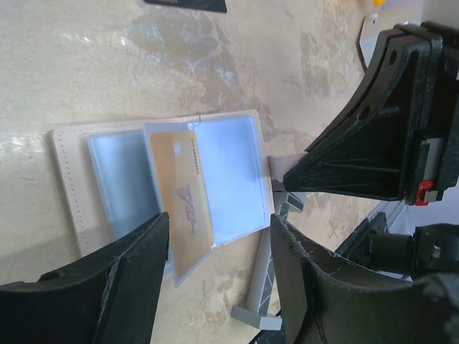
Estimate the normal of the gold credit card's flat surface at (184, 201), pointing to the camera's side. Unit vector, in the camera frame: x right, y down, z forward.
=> [0.92, -0.11, -0.38]
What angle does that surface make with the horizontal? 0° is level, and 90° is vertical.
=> 22°
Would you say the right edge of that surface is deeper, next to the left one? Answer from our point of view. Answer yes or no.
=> yes
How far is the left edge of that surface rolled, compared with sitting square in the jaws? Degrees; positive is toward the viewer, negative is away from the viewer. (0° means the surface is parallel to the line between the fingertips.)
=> 67
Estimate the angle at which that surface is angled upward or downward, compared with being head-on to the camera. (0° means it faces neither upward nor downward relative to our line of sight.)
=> up by 7°
